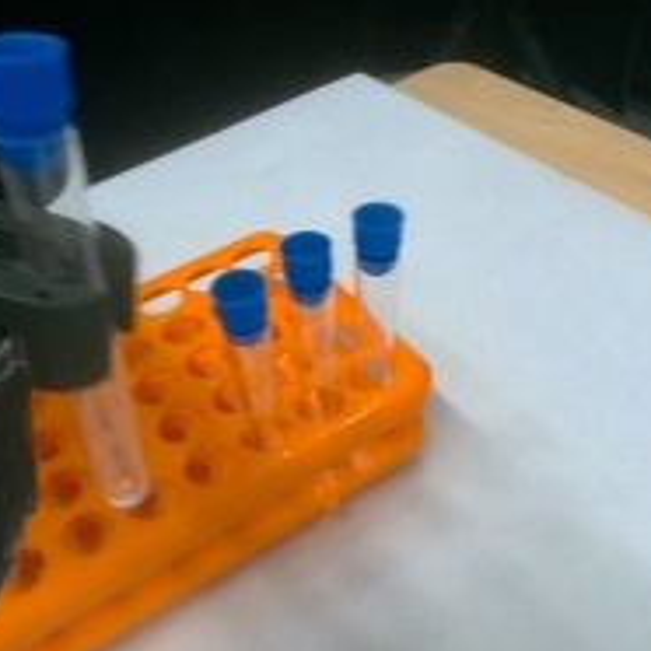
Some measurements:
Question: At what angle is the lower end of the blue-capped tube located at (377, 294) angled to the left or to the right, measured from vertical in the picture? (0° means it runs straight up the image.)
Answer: 0°

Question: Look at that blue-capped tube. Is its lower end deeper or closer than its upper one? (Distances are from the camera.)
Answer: Deeper

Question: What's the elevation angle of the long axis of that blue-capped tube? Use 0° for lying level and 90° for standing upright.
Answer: 85°

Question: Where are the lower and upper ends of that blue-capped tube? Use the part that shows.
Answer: (377, 383) and (378, 204)

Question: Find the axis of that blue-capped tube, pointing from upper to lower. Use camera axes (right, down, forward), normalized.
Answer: [0.04, 0.68, 0.73]

